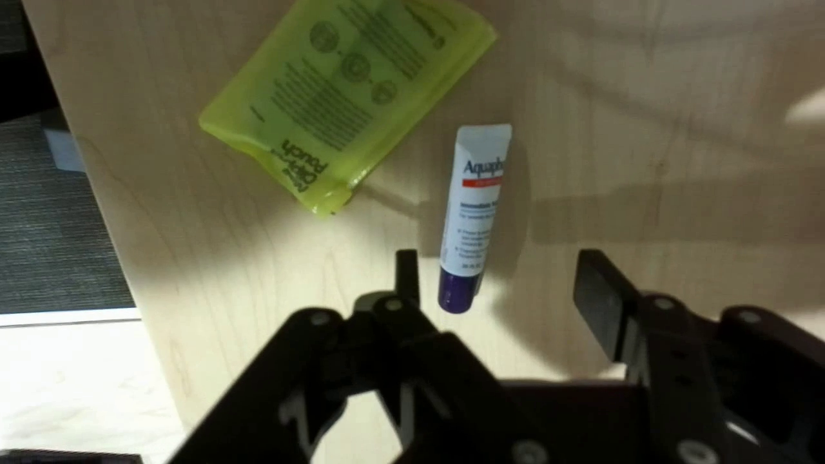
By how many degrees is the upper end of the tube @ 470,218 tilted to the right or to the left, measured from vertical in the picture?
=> 10 degrees right.
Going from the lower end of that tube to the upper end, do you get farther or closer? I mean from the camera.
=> Closer.
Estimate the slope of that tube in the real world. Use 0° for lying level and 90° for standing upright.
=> 2 degrees.
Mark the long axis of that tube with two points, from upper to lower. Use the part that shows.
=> 488,120 and 453,313
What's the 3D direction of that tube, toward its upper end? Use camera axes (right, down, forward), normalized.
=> (0.11, -0.89, -0.45)
